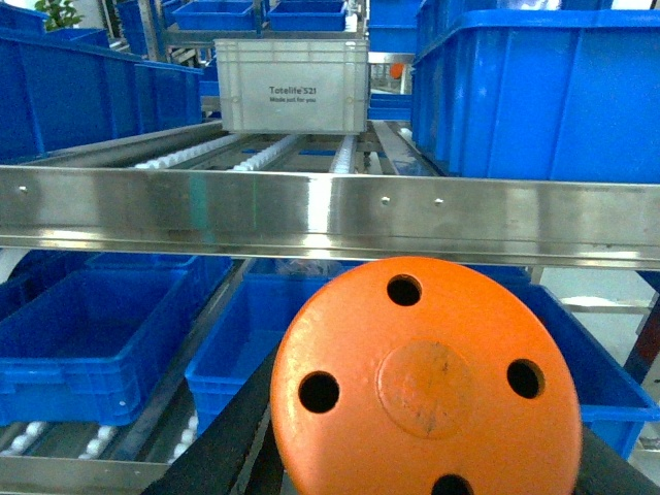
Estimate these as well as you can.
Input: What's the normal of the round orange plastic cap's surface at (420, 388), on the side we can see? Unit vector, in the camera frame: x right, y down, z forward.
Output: (-0.01, -0.27, -0.96)
